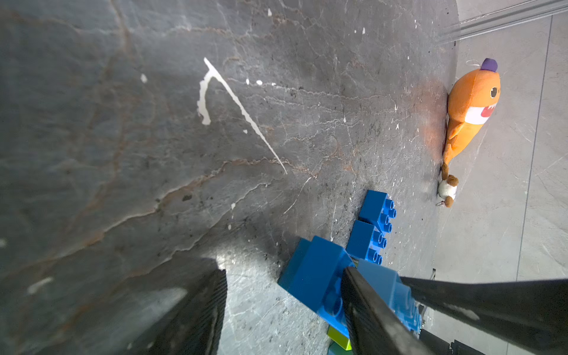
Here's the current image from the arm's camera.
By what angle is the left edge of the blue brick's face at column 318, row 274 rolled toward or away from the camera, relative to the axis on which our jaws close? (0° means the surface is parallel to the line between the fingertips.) Away by 28 degrees
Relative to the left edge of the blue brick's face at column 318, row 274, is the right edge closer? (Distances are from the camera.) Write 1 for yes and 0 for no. 1
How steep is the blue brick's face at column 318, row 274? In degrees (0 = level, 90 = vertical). 87 degrees
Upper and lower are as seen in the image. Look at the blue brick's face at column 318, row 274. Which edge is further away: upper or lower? Upper
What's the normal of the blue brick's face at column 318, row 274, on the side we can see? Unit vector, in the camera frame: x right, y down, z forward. (-0.46, -0.62, -0.64)
